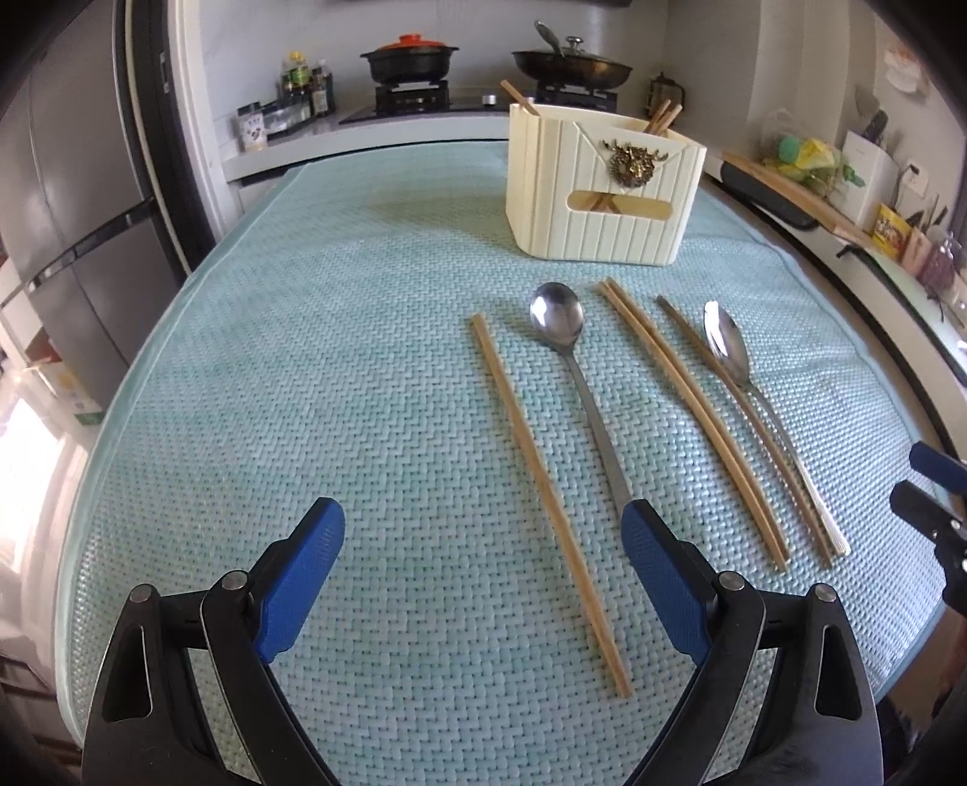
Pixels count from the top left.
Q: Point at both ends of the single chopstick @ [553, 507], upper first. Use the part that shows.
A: [472, 315] and [627, 697]
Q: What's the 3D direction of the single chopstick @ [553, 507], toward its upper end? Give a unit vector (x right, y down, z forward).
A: (-0.27, -0.72, 0.64)
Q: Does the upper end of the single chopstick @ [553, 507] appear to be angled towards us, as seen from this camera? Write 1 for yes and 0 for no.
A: 0
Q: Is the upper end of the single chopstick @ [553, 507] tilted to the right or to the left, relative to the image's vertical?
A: To the left
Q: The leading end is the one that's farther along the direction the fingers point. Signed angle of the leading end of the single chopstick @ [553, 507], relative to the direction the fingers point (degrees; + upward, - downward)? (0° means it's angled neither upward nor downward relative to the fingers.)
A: 34
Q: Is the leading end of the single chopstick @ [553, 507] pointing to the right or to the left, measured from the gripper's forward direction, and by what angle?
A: 18 degrees to the left
